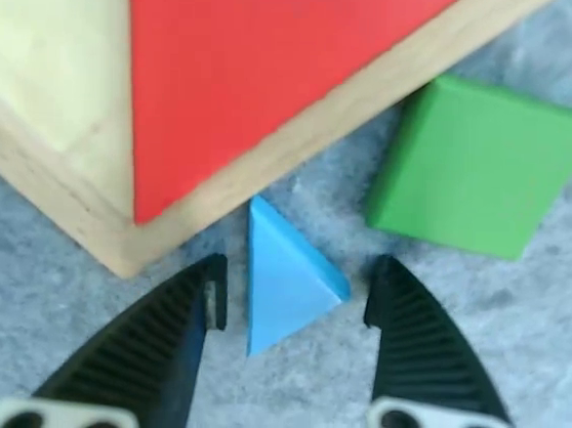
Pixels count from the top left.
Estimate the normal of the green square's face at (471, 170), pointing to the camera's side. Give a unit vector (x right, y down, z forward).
(-0.03, 0.55, -0.83)
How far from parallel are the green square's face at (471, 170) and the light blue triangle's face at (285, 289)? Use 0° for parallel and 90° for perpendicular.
1 deg
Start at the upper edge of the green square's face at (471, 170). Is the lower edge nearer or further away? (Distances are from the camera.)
further away
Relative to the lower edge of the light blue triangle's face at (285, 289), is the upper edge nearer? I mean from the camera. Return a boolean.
true
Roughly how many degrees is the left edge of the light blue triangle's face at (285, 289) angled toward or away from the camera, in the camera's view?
3 deg away
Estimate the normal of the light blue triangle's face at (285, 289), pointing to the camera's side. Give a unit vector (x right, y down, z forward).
(-0.03, 0.54, -0.84)
